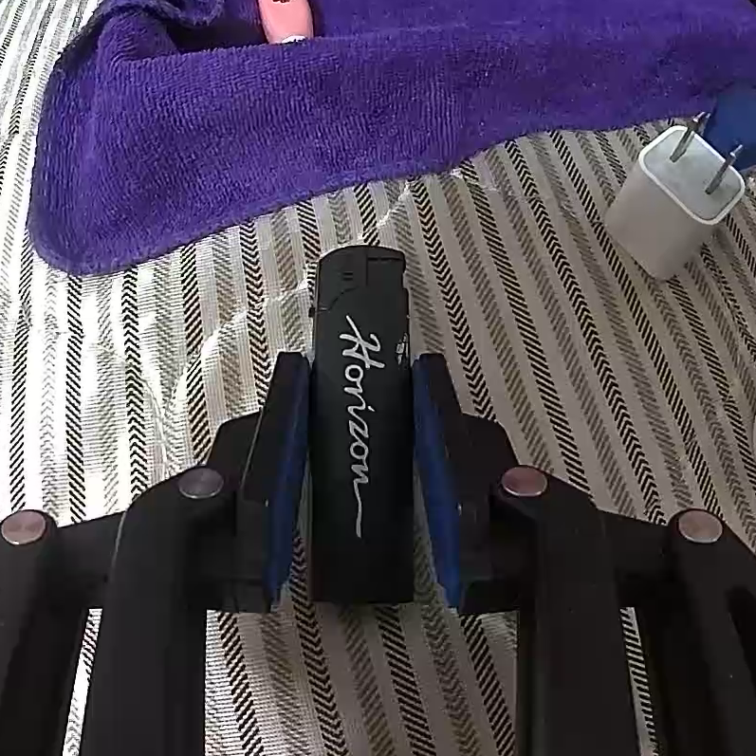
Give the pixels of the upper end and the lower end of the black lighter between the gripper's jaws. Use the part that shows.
(362,246) and (362,606)
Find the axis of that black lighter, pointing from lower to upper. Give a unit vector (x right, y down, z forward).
(-0.01, -0.96, 0.27)
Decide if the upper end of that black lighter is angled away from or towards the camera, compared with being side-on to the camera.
Away from the camera.
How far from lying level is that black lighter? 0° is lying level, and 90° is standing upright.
4 deg.
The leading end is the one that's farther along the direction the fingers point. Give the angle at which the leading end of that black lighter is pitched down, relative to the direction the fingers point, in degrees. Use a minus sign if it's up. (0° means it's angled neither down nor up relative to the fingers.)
-44
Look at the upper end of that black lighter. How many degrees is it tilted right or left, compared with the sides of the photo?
0 deg.
